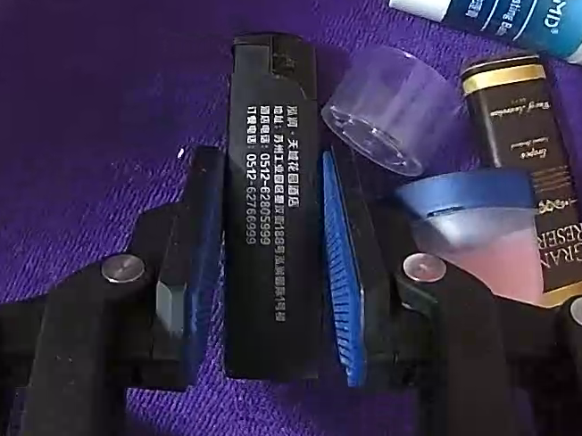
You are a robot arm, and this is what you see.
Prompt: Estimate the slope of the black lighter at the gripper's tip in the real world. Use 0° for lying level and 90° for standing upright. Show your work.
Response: Ends: upper (x=267, y=34); lower (x=279, y=382)
Axis, lower to upper (right, down, forward): (-0.04, -1.00, 0.07)
Up: (-0.03, -0.10, -0.99)
Result: 2°

